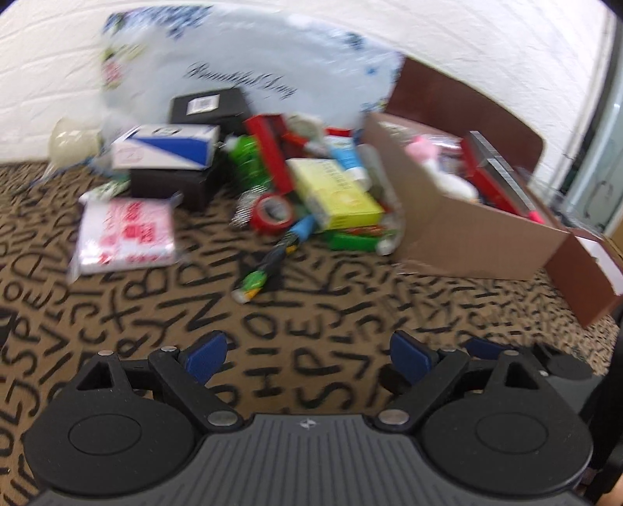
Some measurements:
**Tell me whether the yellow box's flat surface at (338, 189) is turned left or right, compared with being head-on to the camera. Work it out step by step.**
Normal (right, down, forward): x=0.23, y=-0.71, z=-0.66
Result: Right

